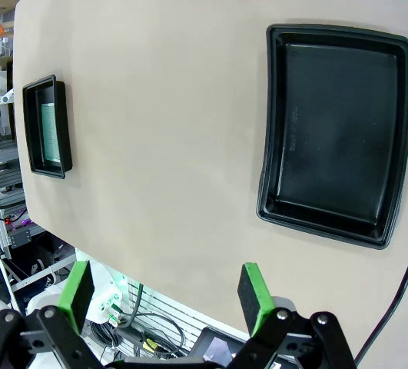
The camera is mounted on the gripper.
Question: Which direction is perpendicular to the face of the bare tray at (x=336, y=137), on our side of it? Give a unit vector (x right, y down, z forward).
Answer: x=-0.48, y=0.24, z=-0.84

